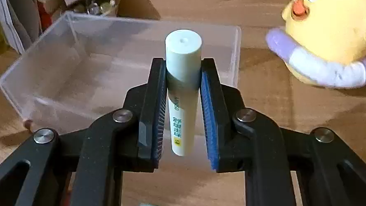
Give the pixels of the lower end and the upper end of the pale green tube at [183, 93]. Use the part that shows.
[182, 156] and [183, 29]

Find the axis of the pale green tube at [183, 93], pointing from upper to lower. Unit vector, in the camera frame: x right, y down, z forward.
[0.00, 0.64, 0.77]

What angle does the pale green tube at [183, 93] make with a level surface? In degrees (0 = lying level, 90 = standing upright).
86 degrees

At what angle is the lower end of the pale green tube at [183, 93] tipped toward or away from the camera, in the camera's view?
away from the camera by 52 degrees

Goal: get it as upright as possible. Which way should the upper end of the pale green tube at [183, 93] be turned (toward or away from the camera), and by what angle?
turn it toward the camera by 1 degree

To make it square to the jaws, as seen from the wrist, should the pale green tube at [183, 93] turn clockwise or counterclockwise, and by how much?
0 degrees

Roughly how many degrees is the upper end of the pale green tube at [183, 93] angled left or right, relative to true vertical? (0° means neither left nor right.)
right by 4 degrees

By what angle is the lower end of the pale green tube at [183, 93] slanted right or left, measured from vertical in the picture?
0 degrees

